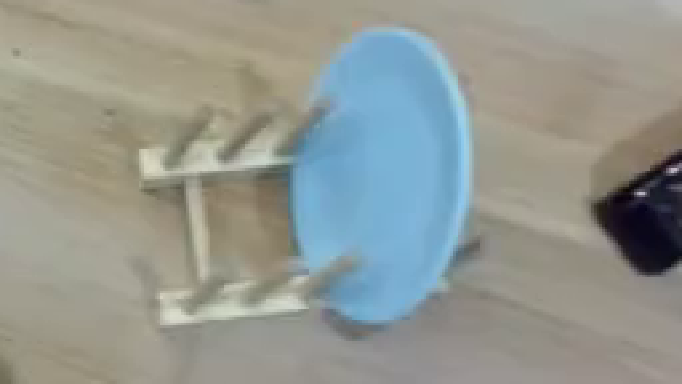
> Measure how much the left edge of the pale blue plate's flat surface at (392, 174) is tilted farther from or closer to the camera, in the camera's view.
Farther by 58 degrees
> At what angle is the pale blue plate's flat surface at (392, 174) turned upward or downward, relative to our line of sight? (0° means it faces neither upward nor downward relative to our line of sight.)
Up by 1 degree
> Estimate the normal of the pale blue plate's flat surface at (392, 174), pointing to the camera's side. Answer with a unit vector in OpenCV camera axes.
(-0.87, 0.00, -0.49)
